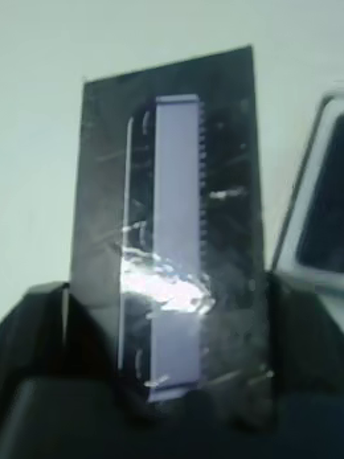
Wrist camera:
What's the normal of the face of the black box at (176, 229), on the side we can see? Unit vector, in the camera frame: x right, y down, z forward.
x=-0.23, y=-0.44, z=-0.87
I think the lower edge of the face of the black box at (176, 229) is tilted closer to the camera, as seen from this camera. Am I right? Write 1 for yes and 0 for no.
1
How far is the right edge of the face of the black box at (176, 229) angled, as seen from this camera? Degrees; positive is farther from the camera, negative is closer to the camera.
-14
